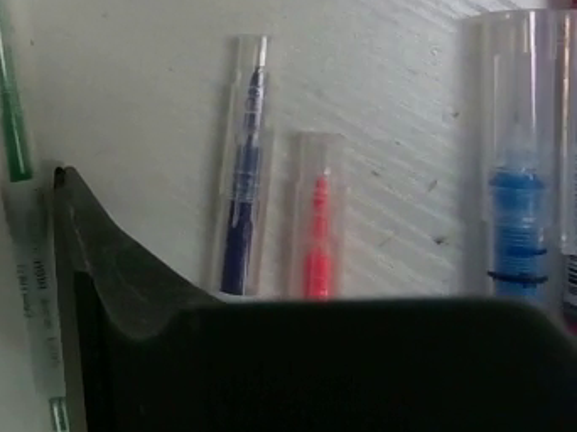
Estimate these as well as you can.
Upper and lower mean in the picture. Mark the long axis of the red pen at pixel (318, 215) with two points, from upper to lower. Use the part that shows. (322, 133) and (314, 300)
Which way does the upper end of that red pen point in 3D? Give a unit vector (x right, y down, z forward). [0.07, -0.97, -0.22]
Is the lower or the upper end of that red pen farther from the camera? lower
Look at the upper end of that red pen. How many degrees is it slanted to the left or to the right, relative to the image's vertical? 3 deg right
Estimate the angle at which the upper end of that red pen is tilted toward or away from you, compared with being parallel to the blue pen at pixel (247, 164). 3 deg toward
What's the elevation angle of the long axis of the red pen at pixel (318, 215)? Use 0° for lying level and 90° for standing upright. 1 deg
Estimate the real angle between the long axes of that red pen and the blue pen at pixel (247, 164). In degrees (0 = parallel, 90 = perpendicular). 3 deg
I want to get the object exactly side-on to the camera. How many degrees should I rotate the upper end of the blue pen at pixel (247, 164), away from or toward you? turn it 6 deg away from me
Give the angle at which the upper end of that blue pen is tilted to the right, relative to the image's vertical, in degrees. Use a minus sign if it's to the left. 3
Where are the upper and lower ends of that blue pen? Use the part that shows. (253, 35) and (240, 296)
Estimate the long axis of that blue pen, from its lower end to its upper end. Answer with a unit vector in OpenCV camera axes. [0.08, -0.98, -0.17]
